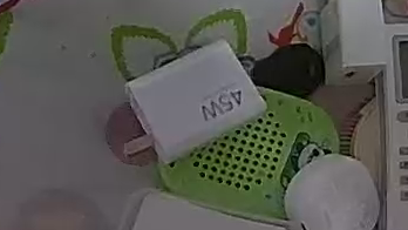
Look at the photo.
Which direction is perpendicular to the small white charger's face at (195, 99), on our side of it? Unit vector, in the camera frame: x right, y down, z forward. (0.10, -0.22, -0.97)
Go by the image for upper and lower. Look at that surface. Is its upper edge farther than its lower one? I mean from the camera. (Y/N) Y
